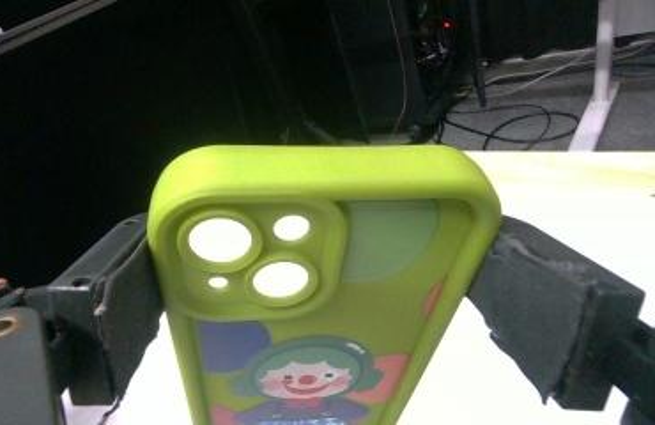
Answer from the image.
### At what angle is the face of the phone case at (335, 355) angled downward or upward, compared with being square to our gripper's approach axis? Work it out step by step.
Normal (right, down, forward): [0.17, 0.57, -0.80]
Fingers: [-0.12, -0.31, 0.94]
Result: 17° down

